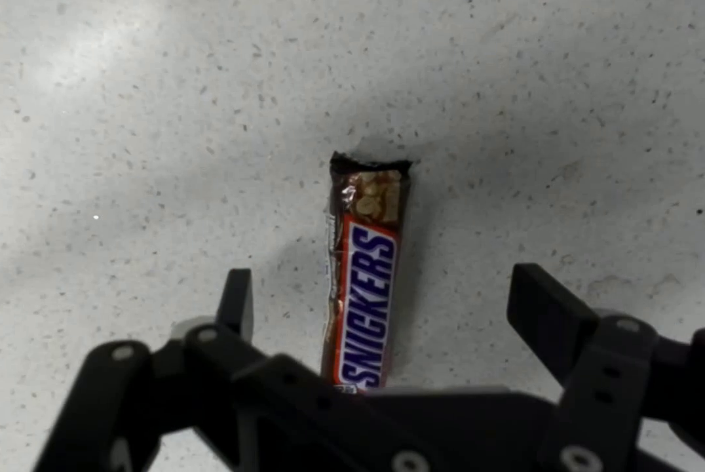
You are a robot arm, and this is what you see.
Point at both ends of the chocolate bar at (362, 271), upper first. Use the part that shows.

(373, 154) and (351, 392)

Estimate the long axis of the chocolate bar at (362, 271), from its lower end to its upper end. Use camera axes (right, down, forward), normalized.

[0.08, -0.96, -0.26]

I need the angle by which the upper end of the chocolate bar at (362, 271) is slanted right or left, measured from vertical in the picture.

5 degrees right

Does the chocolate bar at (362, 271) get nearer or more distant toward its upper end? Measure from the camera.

nearer

